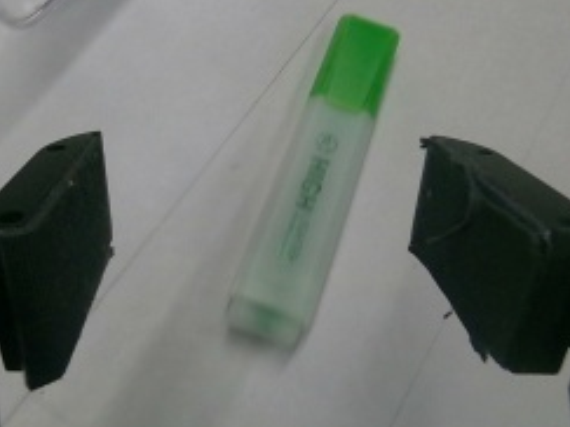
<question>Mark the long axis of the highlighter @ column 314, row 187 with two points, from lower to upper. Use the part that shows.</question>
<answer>column 258, row 343 and column 373, row 20</answer>
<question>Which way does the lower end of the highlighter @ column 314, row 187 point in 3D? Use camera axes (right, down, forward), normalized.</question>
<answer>[-0.32, 0.87, -0.37]</answer>
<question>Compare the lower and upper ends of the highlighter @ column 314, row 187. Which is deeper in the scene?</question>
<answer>The upper end.</answer>
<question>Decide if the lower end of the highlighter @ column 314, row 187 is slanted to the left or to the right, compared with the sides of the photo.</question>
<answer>To the left.</answer>
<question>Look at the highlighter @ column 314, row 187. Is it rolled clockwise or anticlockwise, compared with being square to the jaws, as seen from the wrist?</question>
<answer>Clockwise.</answer>
